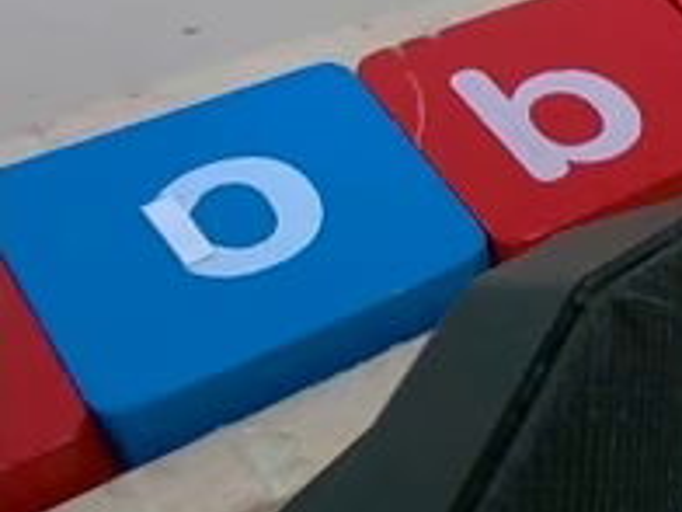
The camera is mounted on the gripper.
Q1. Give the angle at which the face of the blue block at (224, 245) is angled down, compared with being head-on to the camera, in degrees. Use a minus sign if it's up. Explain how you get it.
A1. Normal (right, down, forward): [-0.17, -0.66, -0.73]
Result: -43

